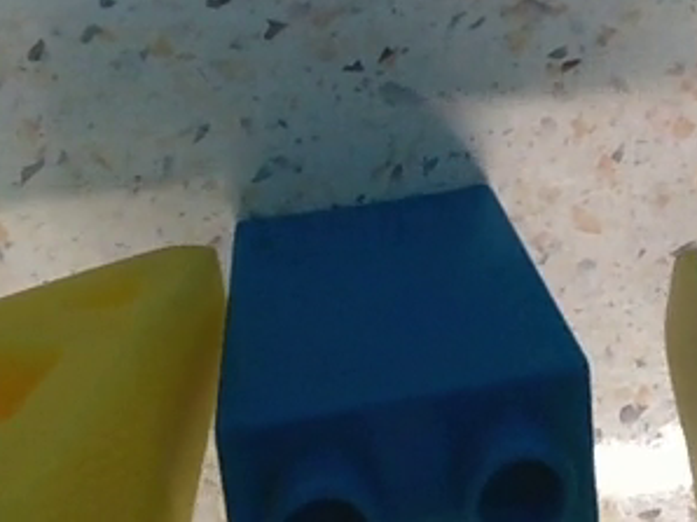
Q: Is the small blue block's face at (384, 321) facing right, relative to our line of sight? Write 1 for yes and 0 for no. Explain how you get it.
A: Normal (right, down, forward): [-0.10, -0.87, -0.48]
Result: 0
